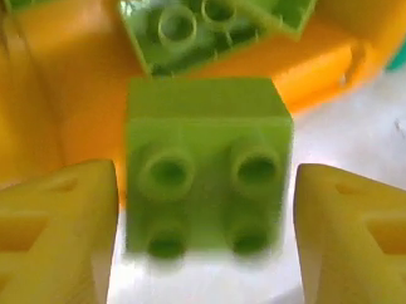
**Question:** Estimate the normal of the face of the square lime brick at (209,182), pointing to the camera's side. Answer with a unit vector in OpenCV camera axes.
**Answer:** (0.06, 0.50, -0.86)

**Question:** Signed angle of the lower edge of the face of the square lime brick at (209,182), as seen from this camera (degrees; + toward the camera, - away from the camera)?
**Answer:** -33

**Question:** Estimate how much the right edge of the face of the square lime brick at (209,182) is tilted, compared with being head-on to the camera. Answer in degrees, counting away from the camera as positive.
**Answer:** 5

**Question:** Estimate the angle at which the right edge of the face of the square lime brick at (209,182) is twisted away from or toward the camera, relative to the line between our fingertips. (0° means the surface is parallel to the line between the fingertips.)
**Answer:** 4° away from the camera

